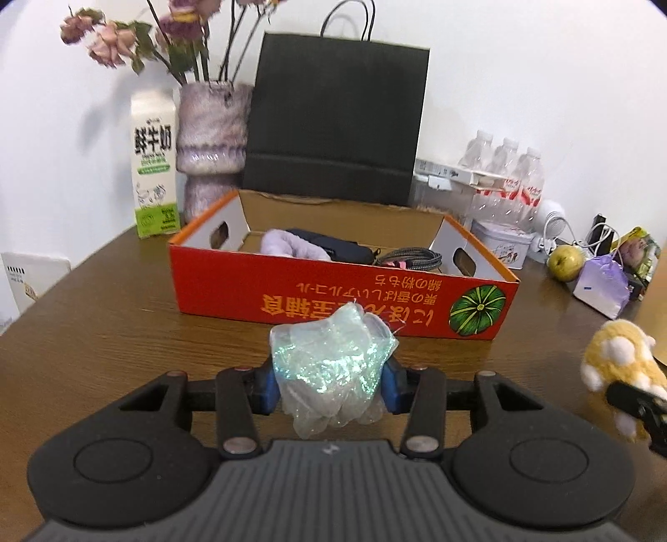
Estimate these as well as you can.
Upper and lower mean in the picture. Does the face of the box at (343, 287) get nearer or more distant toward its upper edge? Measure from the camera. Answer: nearer
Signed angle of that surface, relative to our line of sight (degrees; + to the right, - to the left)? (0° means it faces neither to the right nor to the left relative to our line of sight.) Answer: 2
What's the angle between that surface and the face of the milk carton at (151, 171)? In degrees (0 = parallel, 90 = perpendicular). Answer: 35°
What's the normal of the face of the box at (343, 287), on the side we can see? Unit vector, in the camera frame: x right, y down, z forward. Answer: [0.01, 0.48, -0.88]
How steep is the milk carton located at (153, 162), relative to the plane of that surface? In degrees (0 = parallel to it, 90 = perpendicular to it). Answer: 3°
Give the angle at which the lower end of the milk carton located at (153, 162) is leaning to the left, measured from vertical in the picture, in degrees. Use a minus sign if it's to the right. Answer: -1
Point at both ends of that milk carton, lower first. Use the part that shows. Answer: (158, 235) and (155, 90)
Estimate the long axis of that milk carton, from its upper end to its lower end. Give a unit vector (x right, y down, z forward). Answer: [-0.10, 0.90, 0.43]
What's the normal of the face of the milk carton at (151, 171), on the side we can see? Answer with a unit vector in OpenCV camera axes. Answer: [0.58, 0.41, -0.70]
